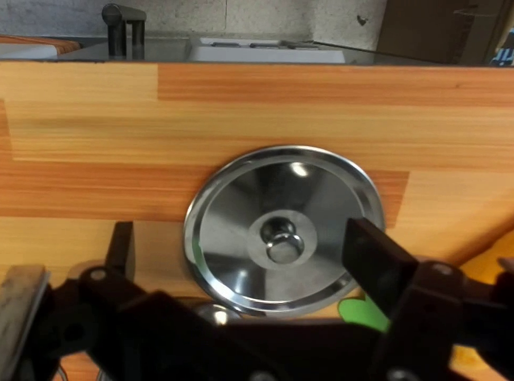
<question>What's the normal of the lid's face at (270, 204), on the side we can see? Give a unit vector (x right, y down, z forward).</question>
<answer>x=0.15, y=0.39, z=-0.91</answer>
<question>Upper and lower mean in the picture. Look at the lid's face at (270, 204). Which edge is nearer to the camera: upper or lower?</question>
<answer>upper</answer>
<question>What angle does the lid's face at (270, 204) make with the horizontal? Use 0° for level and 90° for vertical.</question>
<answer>0 degrees</answer>
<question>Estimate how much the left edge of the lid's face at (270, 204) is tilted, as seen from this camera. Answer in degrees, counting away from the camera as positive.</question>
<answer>-11</answer>
